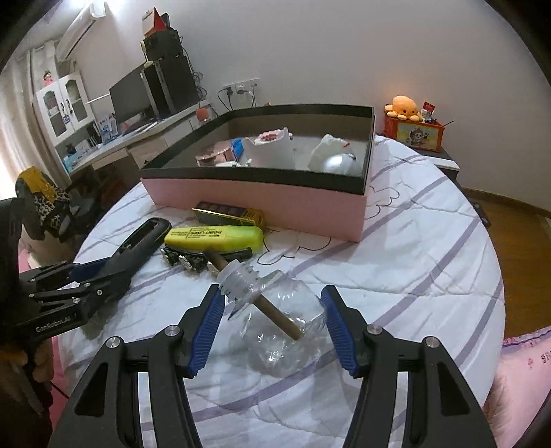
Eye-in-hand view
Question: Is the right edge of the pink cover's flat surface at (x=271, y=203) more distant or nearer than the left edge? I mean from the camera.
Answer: Nearer

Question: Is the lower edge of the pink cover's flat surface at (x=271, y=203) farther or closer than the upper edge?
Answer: Farther

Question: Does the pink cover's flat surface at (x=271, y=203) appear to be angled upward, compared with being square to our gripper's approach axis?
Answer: Nope

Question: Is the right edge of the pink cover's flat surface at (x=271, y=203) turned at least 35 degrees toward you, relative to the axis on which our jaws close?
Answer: Nope

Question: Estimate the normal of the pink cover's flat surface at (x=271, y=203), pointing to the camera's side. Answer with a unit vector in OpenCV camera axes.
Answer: x=-0.42, y=0.64, z=-0.64

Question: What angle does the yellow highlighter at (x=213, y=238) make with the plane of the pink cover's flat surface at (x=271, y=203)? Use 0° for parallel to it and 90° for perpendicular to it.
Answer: 17 degrees

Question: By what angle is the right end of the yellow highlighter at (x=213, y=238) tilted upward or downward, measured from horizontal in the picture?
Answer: Up by 2 degrees

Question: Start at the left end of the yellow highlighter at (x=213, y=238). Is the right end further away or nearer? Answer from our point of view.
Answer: Nearer

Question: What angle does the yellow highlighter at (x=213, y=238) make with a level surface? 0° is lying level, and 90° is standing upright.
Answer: 1 degree

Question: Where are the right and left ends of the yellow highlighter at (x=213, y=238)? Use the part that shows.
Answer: (x=263, y=236) and (x=164, y=239)

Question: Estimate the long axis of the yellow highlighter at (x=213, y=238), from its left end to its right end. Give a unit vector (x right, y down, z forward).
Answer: x=0.97, y=-0.04, z=-0.23

